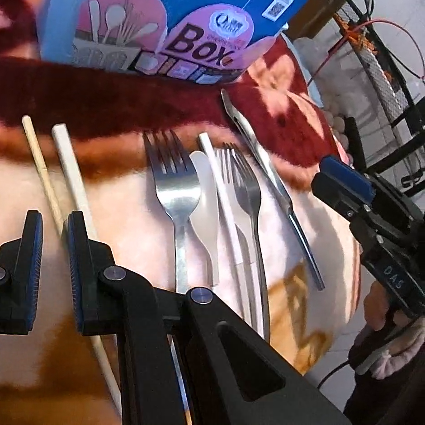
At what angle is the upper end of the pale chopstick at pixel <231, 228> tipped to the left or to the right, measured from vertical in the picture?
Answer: left by 13°
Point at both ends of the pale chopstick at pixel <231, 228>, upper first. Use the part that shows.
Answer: <203, 132> and <247, 326>
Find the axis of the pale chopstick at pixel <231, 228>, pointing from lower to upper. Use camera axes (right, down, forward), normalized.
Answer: x=-0.28, y=-0.96, z=-0.02
